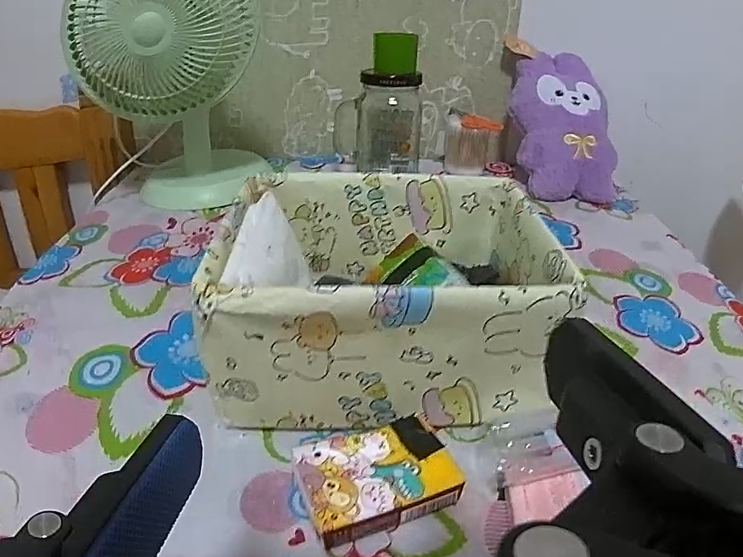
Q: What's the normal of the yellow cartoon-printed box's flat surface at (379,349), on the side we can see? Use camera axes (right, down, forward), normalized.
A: (0.05, 0.55, -0.83)
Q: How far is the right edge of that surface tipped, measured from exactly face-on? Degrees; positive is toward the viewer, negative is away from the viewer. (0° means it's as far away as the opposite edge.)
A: -5
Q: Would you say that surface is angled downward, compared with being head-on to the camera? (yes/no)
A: yes
